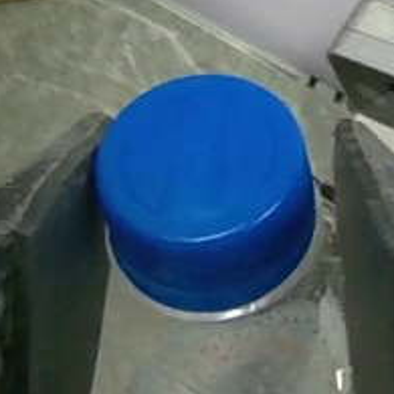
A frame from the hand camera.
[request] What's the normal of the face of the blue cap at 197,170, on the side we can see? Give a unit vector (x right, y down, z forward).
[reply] [-0.12, -0.50, -0.86]
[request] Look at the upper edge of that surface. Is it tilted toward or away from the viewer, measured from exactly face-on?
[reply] away
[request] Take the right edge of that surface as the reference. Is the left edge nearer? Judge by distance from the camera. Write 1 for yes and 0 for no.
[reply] 0
